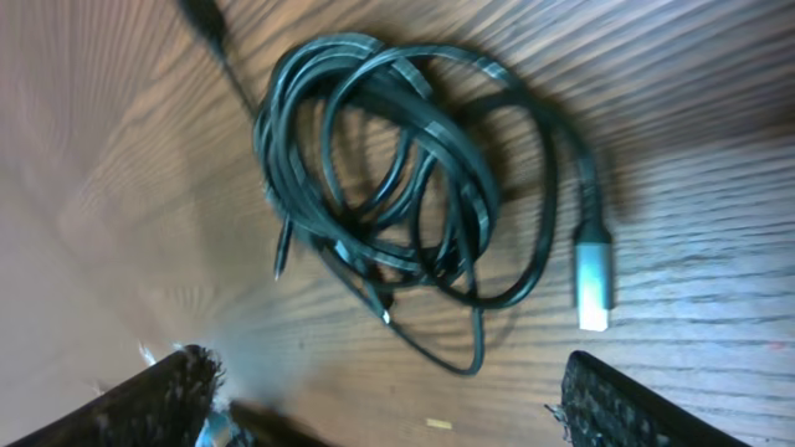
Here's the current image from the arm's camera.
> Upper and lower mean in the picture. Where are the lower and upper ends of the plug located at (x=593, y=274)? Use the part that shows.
(x=594, y=330) and (x=591, y=219)
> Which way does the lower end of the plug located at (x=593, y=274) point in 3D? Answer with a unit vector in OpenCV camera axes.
(0.18, 0.94, 0.31)
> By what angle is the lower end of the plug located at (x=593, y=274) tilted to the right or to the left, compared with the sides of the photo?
right by 2 deg
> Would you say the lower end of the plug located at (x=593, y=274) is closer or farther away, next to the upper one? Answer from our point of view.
farther away
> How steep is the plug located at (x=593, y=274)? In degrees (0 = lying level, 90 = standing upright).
9 deg
